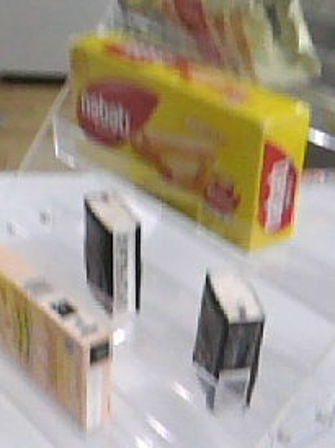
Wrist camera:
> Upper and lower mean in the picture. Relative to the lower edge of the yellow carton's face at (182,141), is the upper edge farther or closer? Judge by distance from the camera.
Closer.
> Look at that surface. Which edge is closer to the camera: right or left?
Right.
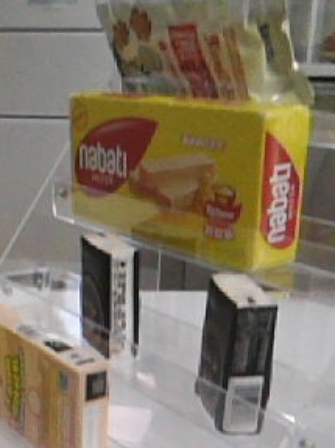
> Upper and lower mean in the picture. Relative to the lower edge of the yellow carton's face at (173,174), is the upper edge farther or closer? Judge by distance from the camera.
Closer.
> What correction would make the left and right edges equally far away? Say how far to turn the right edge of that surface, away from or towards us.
Turn it away from us by 49°.
